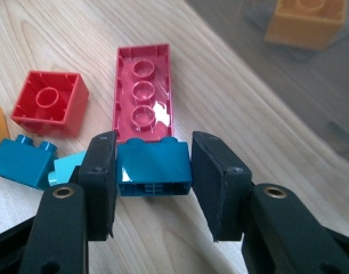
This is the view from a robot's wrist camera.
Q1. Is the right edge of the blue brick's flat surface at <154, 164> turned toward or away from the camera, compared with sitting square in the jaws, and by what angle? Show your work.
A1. Normal (right, down, forward): [0.12, -0.49, -0.87]
Line between the fingertips: [0.99, 0.01, 0.17]
Result: Toward the camera by 2 degrees.

